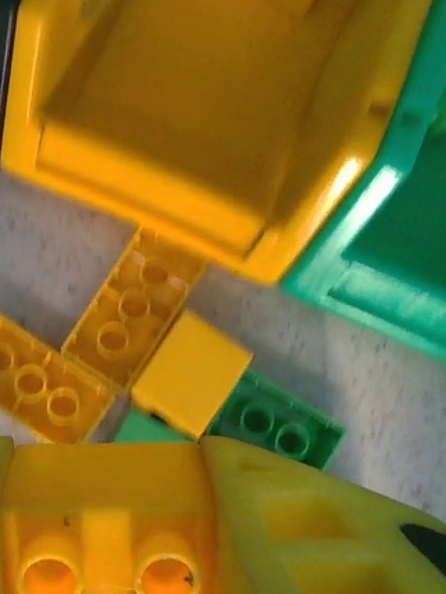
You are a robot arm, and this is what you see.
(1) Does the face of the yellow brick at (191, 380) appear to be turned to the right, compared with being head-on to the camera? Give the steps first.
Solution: Normal (right, down, forward): (0.20, -0.04, -0.98)
Result: yes
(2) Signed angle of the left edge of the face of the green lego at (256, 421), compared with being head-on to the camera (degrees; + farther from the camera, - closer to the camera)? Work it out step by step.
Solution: Normal (right, down, forward): (0.23, -0.08, -0.97)
Result: -16
